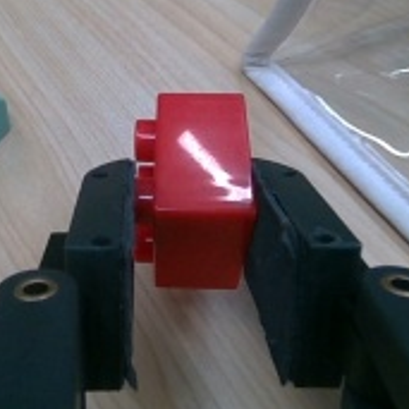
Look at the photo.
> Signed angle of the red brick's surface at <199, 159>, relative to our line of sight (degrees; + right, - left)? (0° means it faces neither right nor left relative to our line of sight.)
7
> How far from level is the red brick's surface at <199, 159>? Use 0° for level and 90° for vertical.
8°
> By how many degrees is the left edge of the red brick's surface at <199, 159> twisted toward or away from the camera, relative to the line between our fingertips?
1° toward
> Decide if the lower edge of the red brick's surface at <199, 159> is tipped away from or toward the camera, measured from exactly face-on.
toward
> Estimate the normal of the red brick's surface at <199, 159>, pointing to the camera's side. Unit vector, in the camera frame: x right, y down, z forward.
(0.12, -0.43, -0.89)
